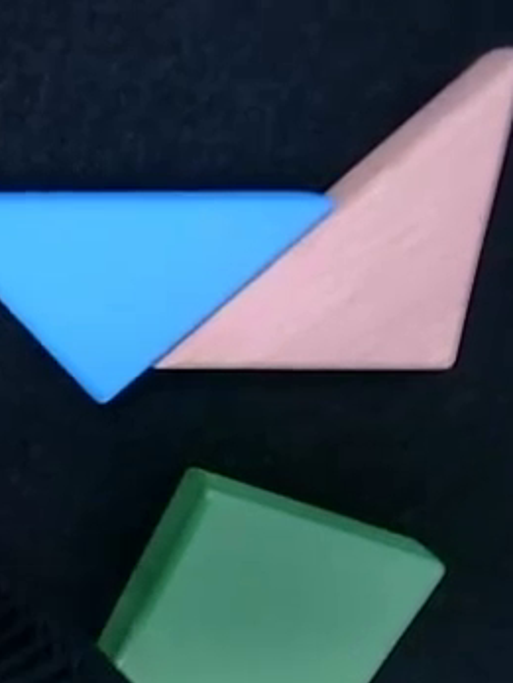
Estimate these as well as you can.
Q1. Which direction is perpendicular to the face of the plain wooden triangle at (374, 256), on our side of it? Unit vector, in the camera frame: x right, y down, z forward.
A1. [0.33, 0.30, -0.89]

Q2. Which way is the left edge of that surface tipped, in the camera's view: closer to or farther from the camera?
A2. Closer.

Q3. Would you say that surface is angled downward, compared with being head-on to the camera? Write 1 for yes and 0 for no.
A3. 1

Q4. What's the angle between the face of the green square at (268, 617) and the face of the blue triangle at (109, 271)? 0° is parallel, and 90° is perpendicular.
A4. 2°.

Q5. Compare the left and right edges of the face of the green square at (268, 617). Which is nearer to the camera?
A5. Left.

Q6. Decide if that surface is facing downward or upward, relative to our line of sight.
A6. Down.

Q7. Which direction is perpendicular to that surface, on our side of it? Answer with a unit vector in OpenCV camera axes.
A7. [0.33, 0.27, -0.90]

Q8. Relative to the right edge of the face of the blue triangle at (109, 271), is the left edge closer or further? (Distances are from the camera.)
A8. Closer.

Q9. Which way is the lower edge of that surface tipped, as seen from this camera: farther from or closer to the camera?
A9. Farther.

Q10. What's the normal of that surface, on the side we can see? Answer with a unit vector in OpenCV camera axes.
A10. [0.30, 0.28, -0.91]

